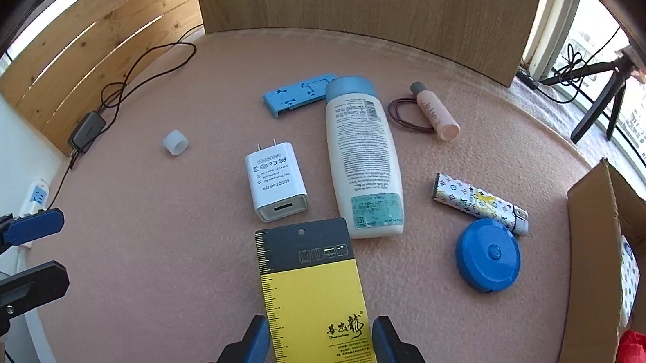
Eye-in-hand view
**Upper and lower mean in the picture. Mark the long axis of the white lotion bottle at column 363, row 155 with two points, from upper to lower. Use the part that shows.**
column 346, row 76 and column 376, row 237

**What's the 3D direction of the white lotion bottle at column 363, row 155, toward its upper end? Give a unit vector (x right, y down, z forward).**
[-0.06, -0.86, 0.51]

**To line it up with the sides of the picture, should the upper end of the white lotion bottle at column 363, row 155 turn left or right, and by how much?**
Turn it right by 10°.

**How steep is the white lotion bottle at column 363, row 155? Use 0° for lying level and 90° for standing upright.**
4°.

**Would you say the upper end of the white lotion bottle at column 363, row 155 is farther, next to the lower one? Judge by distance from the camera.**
Yes.

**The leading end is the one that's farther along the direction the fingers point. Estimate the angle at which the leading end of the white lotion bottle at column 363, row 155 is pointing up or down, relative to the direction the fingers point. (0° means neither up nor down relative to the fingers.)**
Up by 62°.

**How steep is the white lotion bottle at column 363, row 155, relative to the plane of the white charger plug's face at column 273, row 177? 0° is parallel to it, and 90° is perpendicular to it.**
1°.

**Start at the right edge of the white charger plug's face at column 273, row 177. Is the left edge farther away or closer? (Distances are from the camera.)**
Farther away.

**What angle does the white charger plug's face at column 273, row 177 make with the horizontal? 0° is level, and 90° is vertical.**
3°.

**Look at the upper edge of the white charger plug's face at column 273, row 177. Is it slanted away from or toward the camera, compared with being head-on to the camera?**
Away.

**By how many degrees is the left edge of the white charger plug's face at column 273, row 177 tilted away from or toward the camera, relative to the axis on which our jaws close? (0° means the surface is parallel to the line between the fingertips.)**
Away by 7°.

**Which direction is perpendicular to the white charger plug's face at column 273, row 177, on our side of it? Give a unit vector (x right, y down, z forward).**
[-0.11, -0.52, -0.85]

